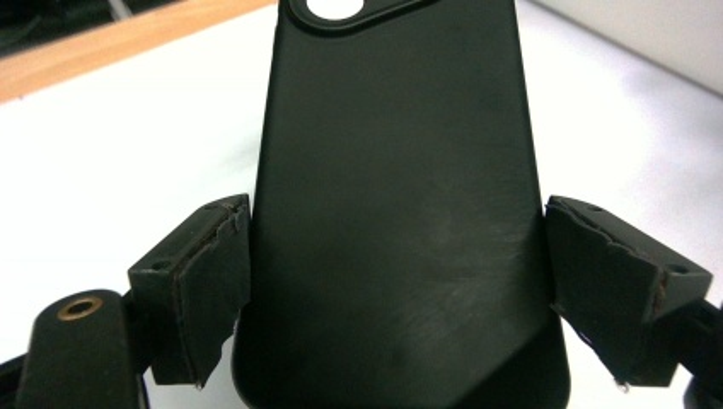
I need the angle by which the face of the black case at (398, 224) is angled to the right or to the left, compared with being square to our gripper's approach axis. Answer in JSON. {"direction": "right", "degrees": 1}
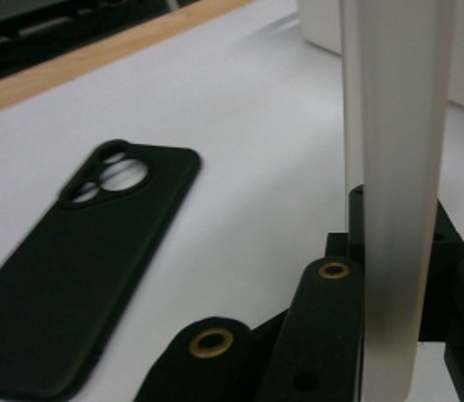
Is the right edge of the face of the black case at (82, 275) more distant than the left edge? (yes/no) No.
